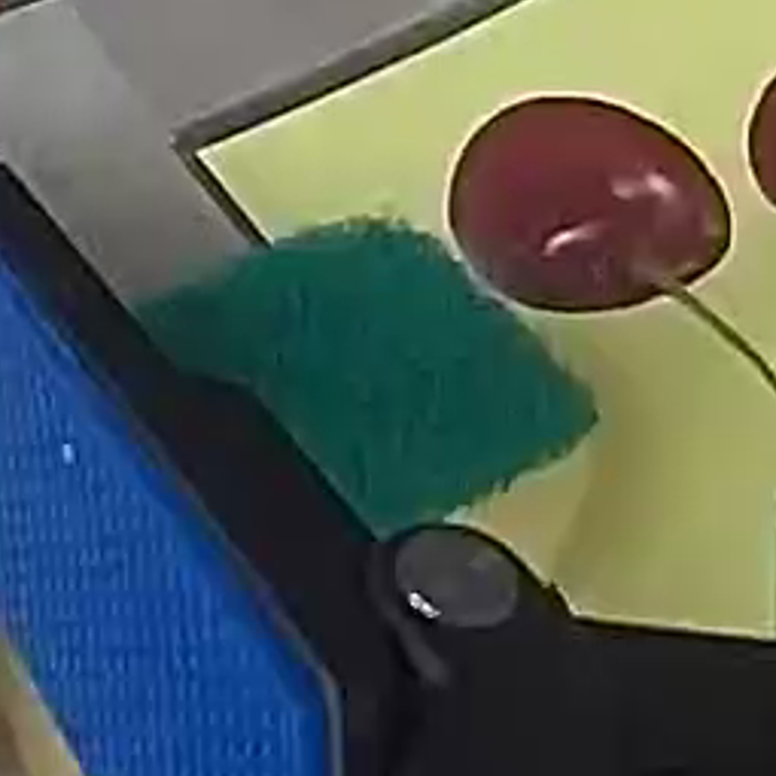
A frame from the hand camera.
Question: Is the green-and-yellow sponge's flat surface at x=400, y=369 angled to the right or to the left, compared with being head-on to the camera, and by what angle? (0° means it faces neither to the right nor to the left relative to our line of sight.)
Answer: to the right by 15°

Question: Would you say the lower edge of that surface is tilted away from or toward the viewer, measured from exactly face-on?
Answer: toward the viewer

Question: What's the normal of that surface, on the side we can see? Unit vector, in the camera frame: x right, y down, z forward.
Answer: (0.19, -0.65, -0.73)

